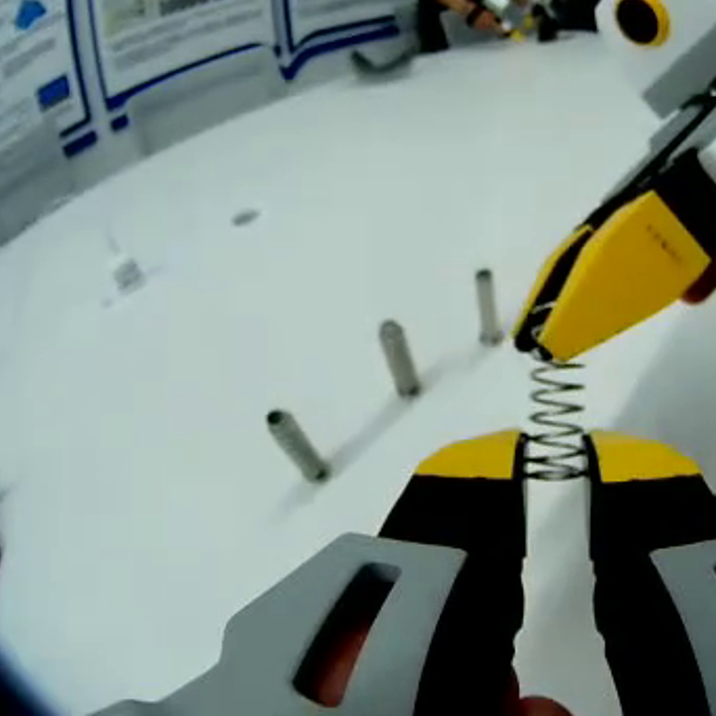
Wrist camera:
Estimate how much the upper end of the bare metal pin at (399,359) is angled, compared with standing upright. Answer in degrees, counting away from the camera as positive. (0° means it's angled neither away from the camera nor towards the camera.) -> 1
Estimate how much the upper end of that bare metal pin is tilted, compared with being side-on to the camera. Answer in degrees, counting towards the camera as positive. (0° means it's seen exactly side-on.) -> 45
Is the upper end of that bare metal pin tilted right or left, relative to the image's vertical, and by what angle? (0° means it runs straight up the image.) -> 18 degrees left
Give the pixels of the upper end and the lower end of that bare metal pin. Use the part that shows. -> (387,321) and (411,397)
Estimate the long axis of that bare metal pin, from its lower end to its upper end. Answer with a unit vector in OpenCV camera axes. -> x=-0.26, y=-0.68, z=-0.68
